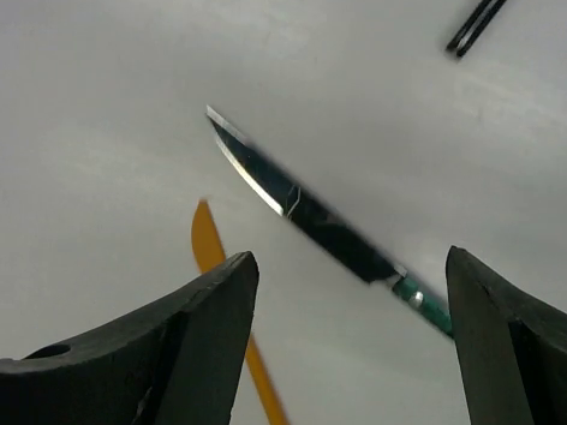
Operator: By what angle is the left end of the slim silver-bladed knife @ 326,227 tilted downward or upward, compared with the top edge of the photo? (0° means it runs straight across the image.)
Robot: 39 deg up.
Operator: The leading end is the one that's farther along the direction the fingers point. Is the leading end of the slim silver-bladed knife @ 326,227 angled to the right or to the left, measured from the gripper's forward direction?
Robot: Left.
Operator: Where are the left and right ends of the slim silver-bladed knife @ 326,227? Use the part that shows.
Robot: 196,121 and 455,330
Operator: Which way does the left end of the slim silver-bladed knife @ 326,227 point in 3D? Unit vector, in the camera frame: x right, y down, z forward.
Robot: (-0.78, -0.63, -0.05)
